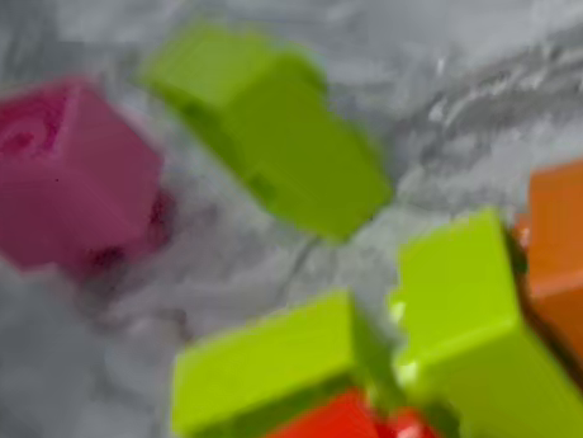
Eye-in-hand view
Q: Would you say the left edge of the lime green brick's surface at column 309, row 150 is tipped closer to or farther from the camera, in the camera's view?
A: closer
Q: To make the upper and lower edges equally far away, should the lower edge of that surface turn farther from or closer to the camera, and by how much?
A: turn it 7° closer to the camera
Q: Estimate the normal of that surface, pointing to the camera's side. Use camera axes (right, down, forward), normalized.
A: x=0.31, y=0.16, z=-0.94
